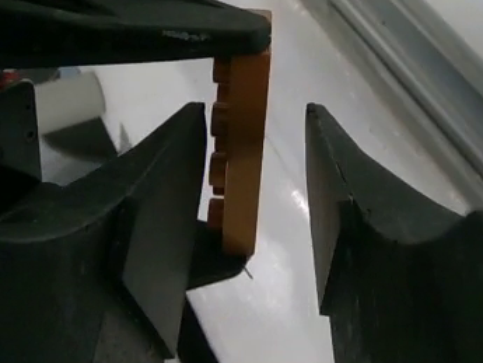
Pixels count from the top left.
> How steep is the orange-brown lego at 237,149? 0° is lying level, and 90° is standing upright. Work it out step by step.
Ends: lower 233,255; upper 242,49
Axis, upper to lower (right, down, forward): [-0.03, 0.80, 0.60]
Up: [-0.86, 0.34, -0.37]
Result: 5°
